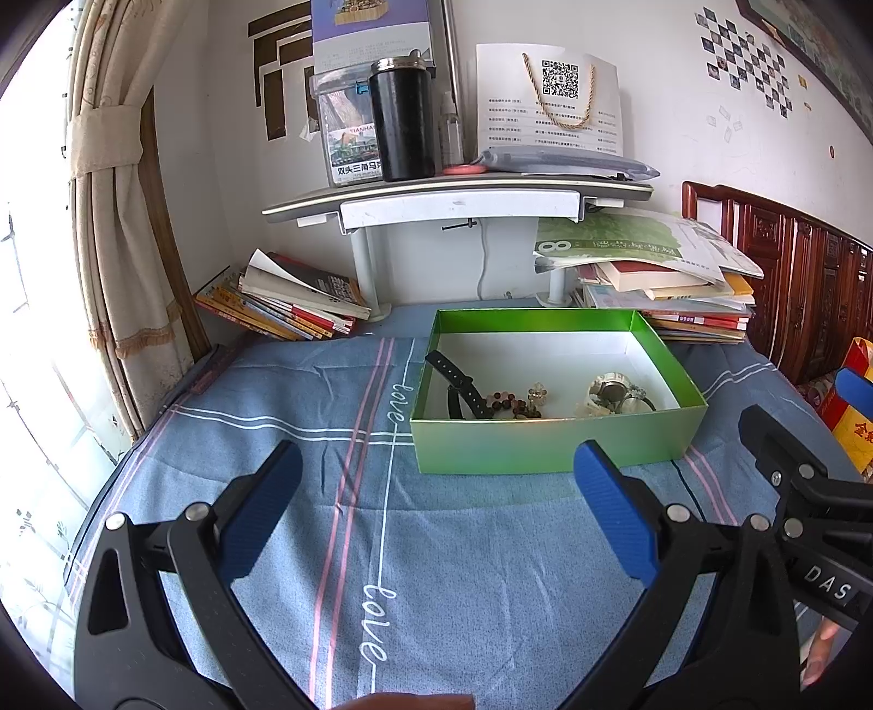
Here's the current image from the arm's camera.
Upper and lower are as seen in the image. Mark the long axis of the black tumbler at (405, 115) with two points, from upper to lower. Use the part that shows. (400, 52) and (410, 180)
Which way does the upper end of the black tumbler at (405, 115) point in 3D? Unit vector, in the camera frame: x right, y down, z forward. (-0.06, -0.82, -0.56)
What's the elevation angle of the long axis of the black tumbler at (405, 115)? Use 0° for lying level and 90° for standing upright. 88°
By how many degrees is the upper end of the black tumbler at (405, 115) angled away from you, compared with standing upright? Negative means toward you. -2
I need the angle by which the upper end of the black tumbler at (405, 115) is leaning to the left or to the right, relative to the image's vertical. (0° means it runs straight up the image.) 5° left
